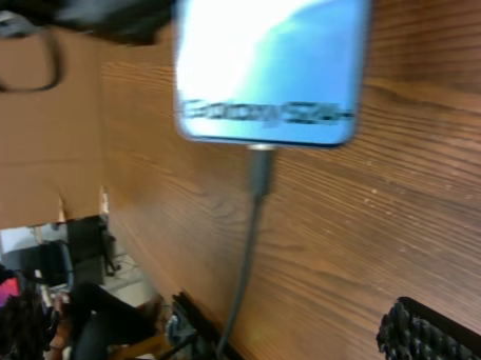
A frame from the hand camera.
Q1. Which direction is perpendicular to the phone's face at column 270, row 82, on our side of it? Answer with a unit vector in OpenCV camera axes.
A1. [-0.22, 0.16, -0.96]

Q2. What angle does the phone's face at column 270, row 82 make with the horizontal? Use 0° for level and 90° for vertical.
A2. 39°

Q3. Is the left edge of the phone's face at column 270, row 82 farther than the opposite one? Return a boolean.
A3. true

